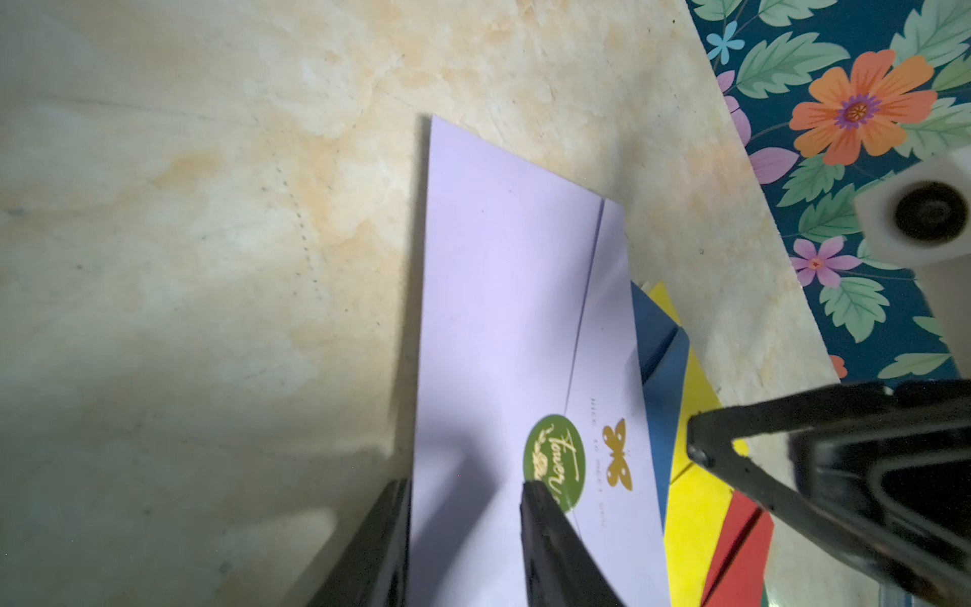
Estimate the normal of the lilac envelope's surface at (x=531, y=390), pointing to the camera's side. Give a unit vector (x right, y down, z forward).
[0.55, -0.20, -0.81]
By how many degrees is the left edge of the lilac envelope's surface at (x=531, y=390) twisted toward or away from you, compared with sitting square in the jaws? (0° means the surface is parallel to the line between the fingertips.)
Toward by 31°.
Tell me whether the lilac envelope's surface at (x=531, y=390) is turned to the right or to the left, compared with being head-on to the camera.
Right.
